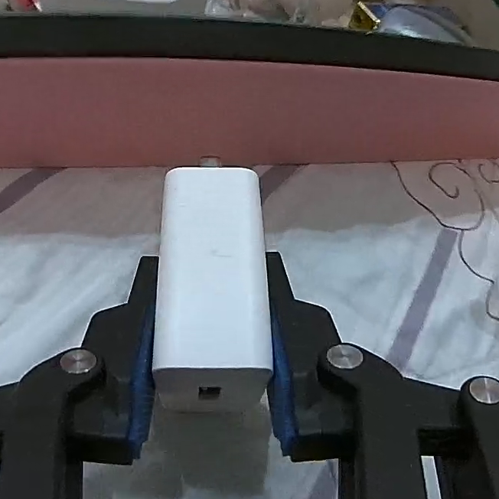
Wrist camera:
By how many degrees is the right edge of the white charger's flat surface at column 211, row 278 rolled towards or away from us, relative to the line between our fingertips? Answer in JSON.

{"direction": "towards", "degrees": 1}

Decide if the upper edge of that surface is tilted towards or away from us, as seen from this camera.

away

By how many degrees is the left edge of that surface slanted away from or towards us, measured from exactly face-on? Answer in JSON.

{"direction": "none", "degrees": 0}

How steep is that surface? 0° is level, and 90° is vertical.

11 degrees

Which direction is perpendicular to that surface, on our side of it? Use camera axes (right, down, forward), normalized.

x=0.07, y=-0.53, z=-0.85

